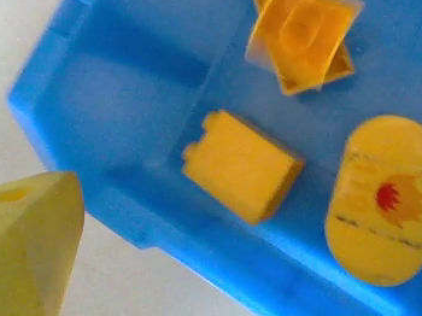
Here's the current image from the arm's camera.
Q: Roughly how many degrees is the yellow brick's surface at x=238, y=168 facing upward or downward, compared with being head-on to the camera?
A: 0 degrees
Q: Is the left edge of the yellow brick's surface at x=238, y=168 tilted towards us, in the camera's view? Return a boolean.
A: false
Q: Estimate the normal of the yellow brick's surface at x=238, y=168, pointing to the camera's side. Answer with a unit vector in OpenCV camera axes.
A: (-0.30, -0.03, -0.95)
